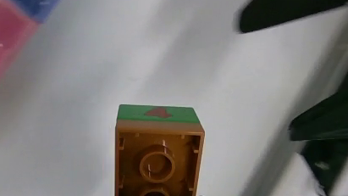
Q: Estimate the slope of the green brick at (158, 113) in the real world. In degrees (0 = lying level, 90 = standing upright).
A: 30 degrees.
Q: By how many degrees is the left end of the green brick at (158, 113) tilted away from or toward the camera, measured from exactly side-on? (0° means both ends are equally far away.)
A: 5 degrees toward the camera.
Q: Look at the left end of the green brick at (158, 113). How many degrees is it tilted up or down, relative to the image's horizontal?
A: 4 degrees up.
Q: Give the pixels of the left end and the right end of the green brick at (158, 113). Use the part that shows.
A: (117, 111) and (199, 116)
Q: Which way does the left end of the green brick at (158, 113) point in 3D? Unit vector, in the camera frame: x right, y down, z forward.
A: x=-0.99, y=-0.07, z=-0.13
